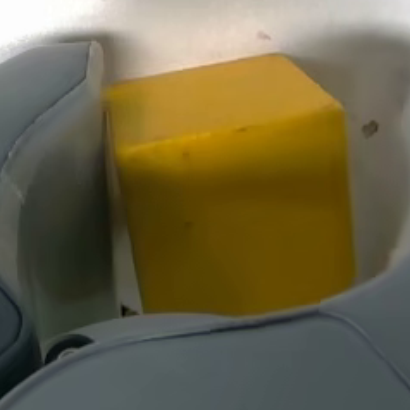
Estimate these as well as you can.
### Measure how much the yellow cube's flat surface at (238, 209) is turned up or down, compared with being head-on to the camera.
23° down

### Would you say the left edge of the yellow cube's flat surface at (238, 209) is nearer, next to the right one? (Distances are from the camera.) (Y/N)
Y

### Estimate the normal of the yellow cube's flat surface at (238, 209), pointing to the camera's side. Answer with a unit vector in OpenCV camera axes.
[0.19, 0.37, -0.91]

